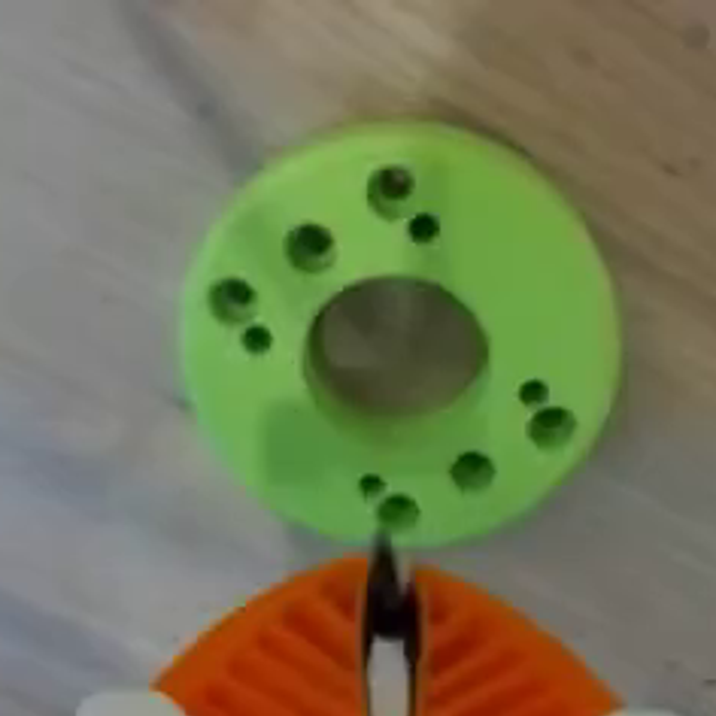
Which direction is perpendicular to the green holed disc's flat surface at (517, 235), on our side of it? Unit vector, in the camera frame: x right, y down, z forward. x=-0.08, y=0.38, z=-0.92
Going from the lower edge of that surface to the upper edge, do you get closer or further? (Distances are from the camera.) closer
